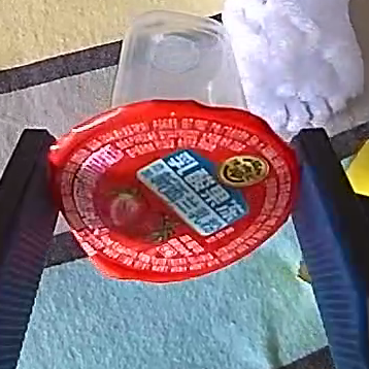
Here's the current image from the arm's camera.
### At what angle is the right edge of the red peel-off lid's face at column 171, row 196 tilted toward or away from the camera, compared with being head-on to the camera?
away from the camera by 2 degrees

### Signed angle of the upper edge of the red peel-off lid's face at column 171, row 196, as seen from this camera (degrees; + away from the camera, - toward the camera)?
-42

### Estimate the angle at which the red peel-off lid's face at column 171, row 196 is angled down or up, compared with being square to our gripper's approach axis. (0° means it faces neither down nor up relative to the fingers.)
down by 7 degrees

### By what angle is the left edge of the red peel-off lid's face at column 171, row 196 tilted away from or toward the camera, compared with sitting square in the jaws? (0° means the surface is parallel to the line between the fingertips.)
toward the camera by 2 degrees

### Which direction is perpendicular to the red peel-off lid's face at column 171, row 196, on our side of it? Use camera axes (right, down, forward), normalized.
x=0.05, y=0.66, z=-0.75

